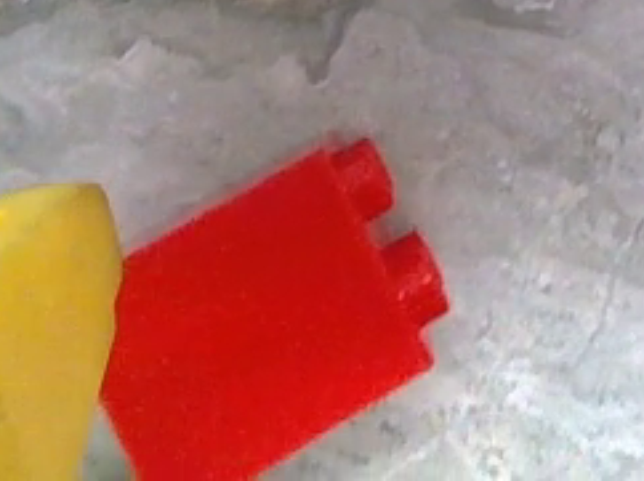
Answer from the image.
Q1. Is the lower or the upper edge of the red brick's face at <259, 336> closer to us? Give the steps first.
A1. Normal (right, down, forward): x=-0.04, y=0.20, z=-0.98
Result: upper

